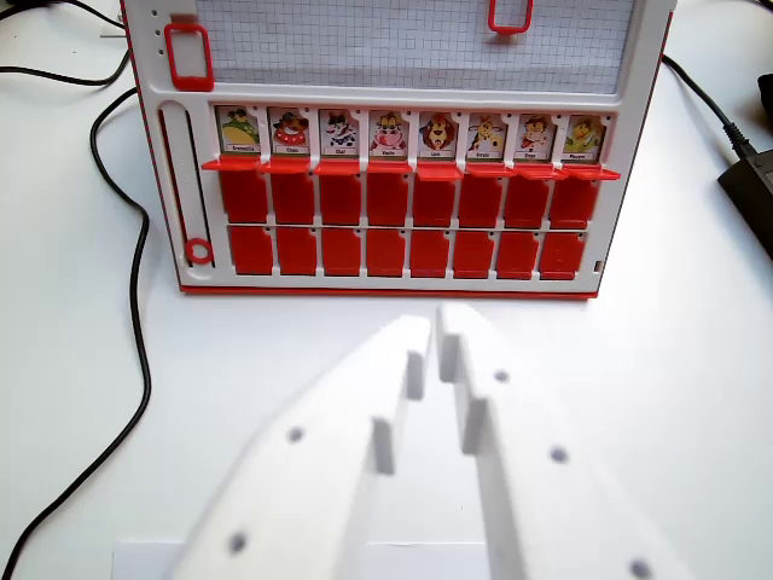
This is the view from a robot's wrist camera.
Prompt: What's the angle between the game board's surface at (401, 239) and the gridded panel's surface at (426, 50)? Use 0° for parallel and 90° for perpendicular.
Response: 2°

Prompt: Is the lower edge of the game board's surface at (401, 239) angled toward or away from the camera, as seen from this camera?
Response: Away from the camera

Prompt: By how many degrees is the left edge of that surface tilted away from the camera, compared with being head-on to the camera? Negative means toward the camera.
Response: -4

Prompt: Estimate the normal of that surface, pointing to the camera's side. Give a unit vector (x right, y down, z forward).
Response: (0.03, 0.45, -0.89)

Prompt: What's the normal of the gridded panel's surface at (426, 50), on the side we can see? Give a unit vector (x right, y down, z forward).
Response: (0.02, 0.48, -0.88)

